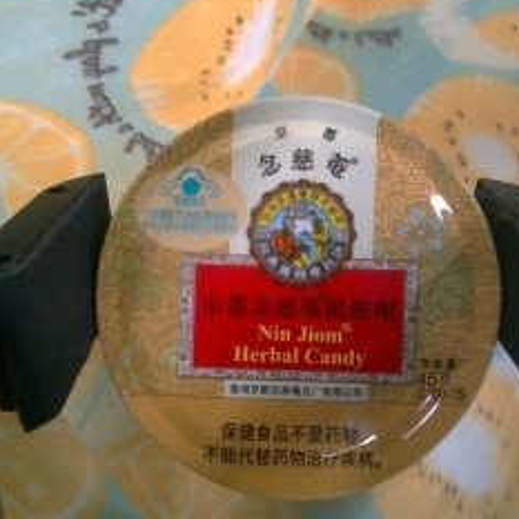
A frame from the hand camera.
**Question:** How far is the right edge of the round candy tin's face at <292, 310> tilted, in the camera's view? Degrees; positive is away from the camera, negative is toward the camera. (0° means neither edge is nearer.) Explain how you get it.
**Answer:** Normal (right, down, forward): x=0.00, y=0.02, z=-1.00
Result: 4

